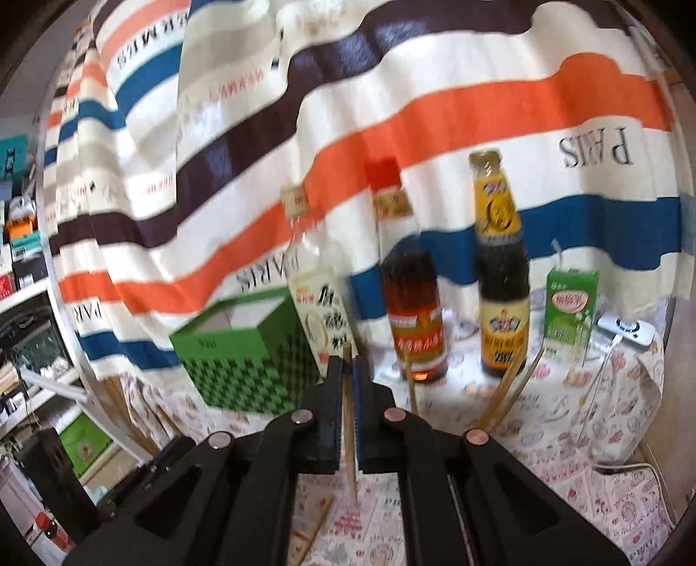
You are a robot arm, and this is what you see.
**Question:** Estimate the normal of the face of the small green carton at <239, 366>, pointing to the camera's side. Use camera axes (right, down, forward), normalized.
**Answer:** [-0.22, 0.35, -0.91]

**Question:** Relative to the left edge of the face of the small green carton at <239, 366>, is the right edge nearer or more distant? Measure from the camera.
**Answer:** Nearer

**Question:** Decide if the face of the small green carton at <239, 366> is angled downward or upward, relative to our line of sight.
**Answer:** Down

